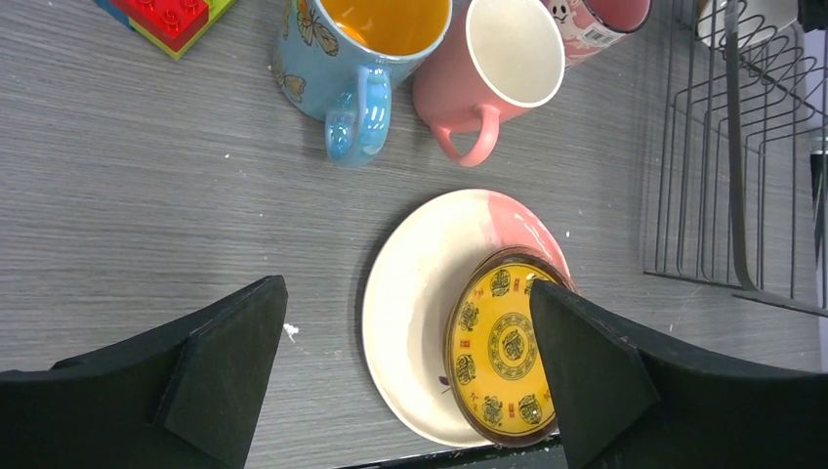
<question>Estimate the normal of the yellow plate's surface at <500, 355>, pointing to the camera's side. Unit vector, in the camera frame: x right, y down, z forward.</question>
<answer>[0.51, -0.13, -0.85]</answer>
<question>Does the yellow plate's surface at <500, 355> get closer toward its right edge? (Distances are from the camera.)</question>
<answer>no</answer>
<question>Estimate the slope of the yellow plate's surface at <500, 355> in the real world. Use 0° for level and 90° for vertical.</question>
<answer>6°</answer>
